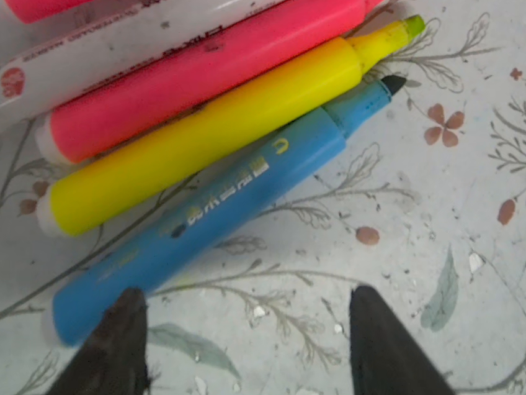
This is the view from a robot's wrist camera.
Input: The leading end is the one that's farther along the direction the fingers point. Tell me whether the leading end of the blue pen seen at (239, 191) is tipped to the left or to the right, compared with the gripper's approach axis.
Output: right
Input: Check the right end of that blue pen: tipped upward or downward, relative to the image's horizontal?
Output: up
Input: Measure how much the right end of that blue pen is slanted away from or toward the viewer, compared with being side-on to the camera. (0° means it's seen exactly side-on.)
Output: toward by 5 degrees
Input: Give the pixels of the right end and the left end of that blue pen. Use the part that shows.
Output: (400, 73) and (46, 330)
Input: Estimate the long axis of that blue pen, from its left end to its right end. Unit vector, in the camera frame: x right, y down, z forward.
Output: [0.83, -0.55, -0.03]
